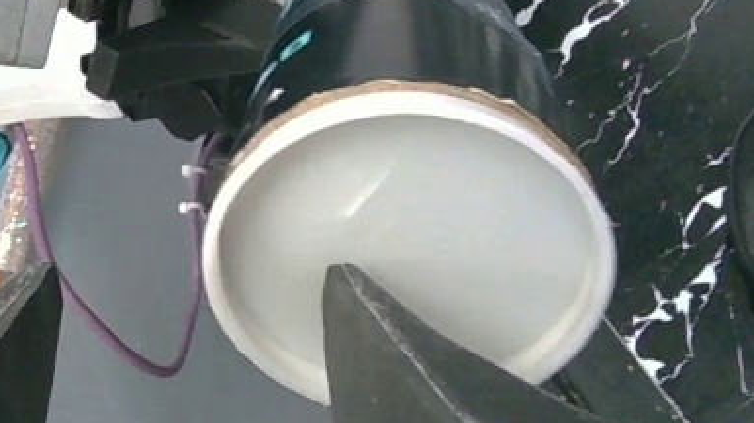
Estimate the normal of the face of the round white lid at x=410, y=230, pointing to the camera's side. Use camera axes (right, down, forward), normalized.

x=-0.04, y=0.49, z=-0.87

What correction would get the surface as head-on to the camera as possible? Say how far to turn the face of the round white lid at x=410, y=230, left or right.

0°.

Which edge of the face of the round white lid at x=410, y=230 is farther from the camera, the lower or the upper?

Lower.

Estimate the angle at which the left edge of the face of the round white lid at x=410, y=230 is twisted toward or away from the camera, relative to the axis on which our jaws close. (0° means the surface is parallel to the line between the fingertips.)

Away by 12°.

